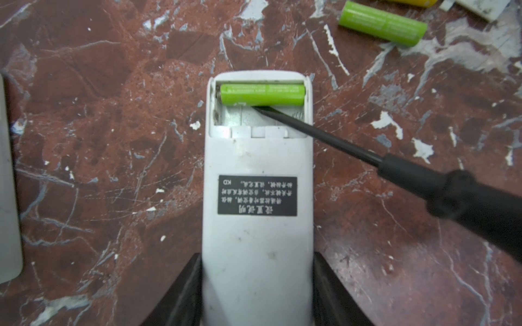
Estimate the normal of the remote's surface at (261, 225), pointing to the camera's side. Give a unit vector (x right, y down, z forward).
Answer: [-0.03, -0.07, -1.00]
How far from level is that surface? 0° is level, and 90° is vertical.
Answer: 4°
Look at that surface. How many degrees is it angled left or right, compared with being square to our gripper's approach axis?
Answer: Left by 3°
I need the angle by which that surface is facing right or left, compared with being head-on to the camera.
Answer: Left by 2°
